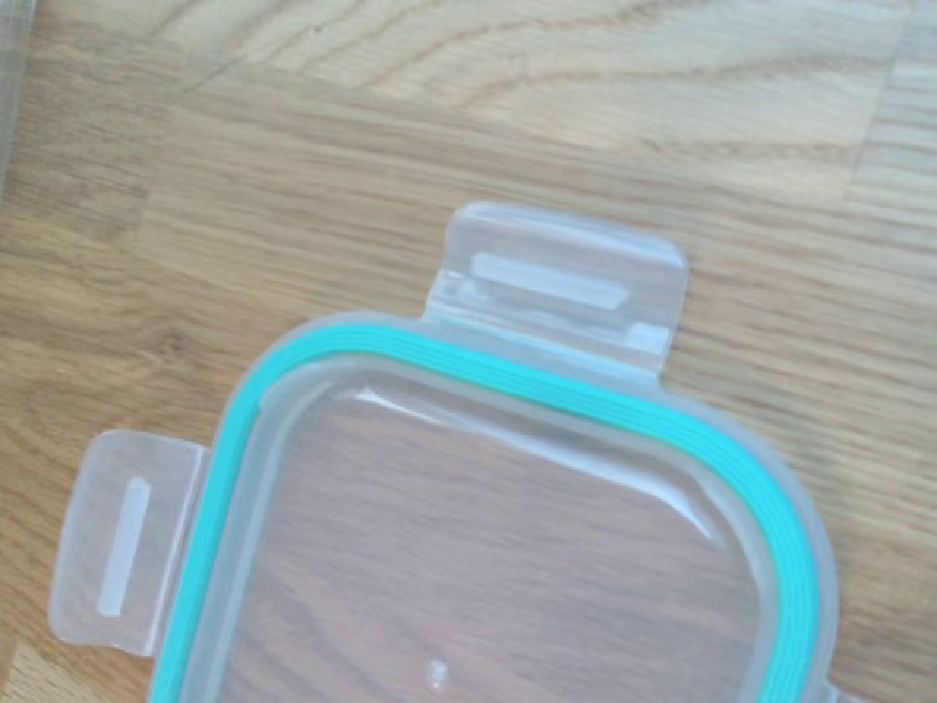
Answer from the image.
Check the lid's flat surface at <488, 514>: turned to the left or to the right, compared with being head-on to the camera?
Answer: Left
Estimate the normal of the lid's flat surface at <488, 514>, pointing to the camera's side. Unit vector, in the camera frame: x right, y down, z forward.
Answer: (-0.39, -0.04, -0.92)
